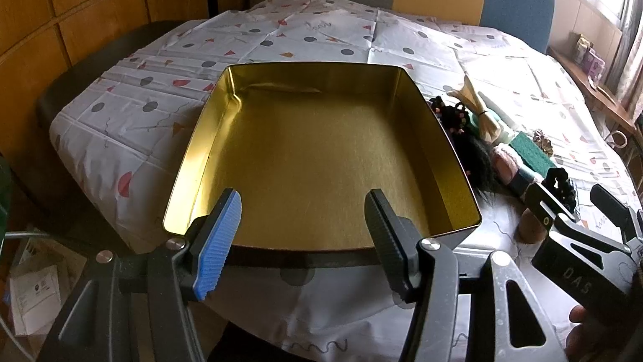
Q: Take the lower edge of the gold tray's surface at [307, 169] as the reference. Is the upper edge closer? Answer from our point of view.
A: Nope
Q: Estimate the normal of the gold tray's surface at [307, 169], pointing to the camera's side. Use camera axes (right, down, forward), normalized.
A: x=0.06, y=-0.58, z=-0.81
